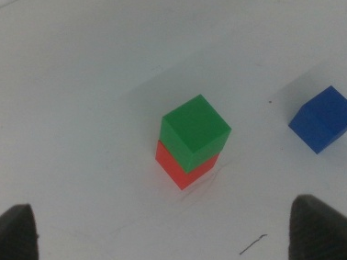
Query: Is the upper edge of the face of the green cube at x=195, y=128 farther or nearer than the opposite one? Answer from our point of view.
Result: Farther.
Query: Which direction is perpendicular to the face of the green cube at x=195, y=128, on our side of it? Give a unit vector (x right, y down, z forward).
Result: (0.07, -0.47, -0.88)
